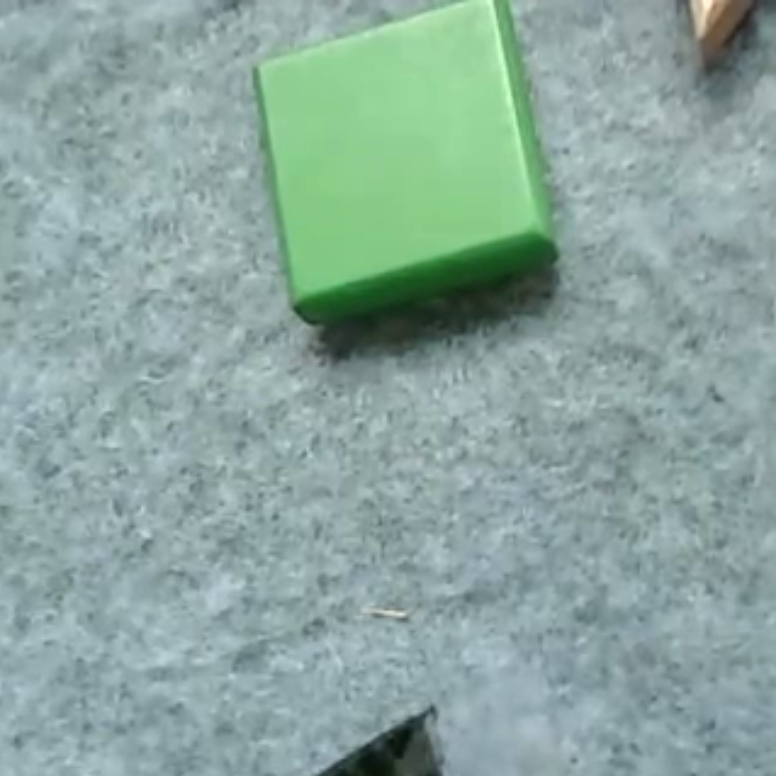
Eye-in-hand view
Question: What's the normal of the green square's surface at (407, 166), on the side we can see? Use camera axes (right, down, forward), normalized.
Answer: x=-0.28, y=-0.29, z=-0.92

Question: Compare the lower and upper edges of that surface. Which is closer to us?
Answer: lower

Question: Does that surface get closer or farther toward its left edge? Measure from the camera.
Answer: farther

